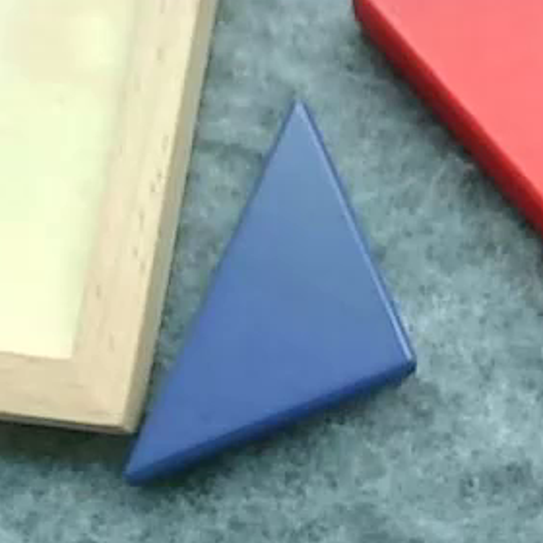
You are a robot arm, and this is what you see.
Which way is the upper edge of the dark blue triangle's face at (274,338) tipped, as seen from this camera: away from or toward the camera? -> Away from the camera.
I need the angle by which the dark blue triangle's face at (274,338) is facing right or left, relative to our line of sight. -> 9° left.
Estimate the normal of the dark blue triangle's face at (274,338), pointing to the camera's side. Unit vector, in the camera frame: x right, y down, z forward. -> x=-0.15, y=-0.36, z=-0.92
